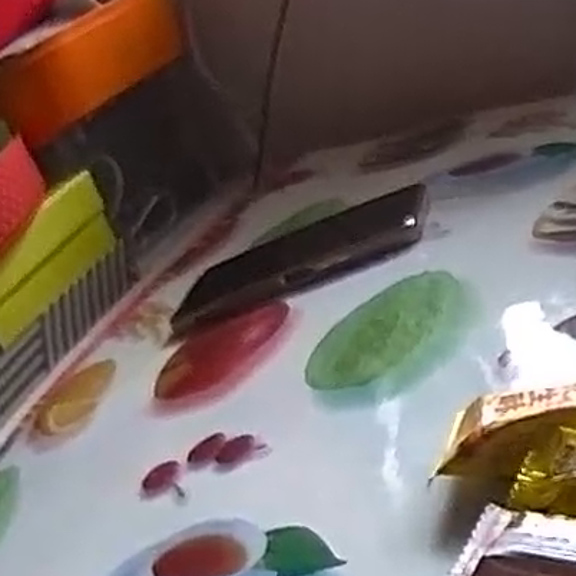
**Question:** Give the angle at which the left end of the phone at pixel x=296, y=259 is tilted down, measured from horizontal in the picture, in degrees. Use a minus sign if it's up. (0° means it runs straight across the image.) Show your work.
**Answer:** Ends: left x=165, y=319; right x=431, y=206
Result: 23

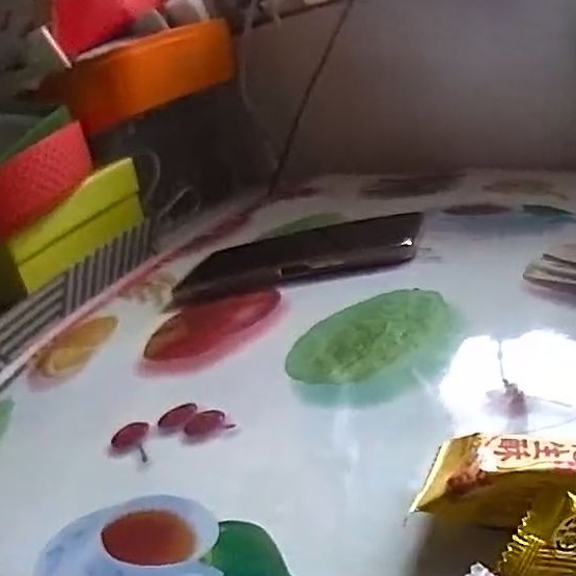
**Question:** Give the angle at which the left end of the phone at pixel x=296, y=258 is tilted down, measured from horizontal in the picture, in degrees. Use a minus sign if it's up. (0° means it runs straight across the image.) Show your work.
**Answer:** Ends: left x=168, y=292; right x=426, y=234
Result: 13

